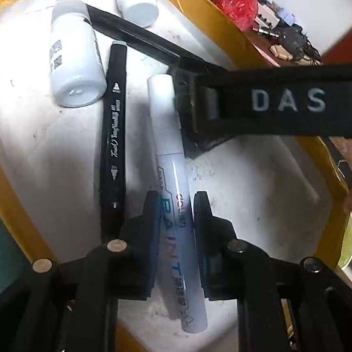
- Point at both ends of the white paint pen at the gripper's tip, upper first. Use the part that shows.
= (160, 74) and (194, 333)
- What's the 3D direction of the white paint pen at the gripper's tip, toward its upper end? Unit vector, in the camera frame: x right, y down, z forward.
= x=-0.13, y=-0.98, z=0.13
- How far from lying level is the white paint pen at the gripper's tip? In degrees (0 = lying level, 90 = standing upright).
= 3°.
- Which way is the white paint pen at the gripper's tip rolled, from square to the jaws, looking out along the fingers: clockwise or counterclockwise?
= CCW.
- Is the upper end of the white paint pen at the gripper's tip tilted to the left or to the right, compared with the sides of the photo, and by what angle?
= 8° left.
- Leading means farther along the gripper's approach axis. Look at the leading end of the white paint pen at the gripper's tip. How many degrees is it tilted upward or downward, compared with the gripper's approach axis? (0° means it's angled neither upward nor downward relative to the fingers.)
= 57° up.
